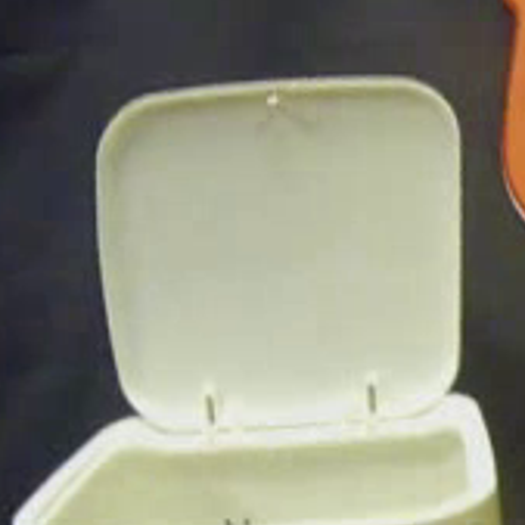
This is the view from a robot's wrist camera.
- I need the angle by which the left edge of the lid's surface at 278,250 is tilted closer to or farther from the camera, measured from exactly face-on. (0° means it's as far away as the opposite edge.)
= Farther from the camera by 7°.
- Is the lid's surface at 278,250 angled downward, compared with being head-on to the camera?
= Yes.
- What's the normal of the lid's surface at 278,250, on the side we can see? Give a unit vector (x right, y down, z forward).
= [-0.14, 0.19, -0.97]
